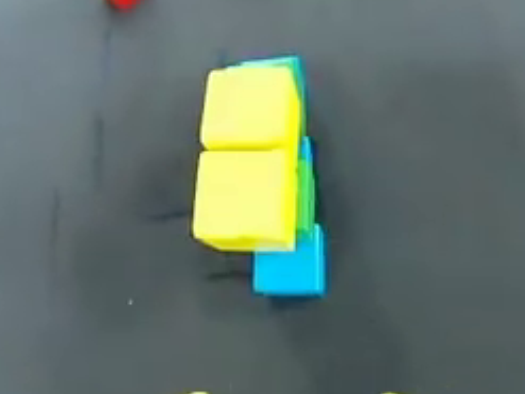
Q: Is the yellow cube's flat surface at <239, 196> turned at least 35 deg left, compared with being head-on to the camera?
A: no
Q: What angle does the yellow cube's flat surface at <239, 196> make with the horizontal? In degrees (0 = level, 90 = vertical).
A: 1 deg
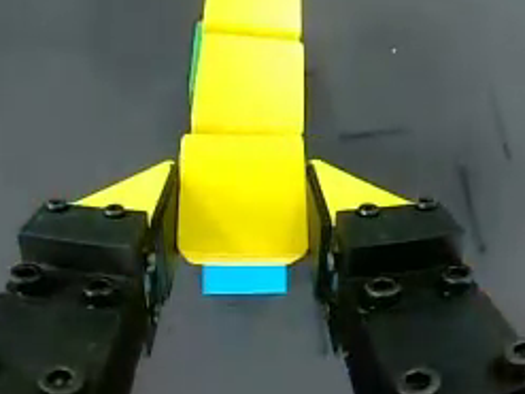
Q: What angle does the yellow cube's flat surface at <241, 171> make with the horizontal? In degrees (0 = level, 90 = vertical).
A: 14 deg
